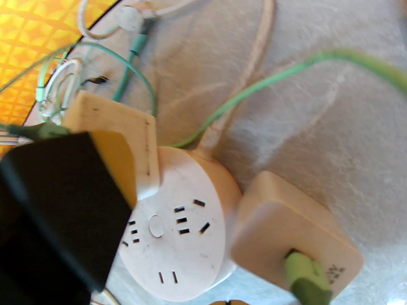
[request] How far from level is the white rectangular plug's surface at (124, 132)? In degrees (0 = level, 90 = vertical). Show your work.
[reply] Normal (right, down, forward): (0.73, -0.27, -0.63)
Up: (-0.53, -0.11, -0.84)
Result: 80 degrees
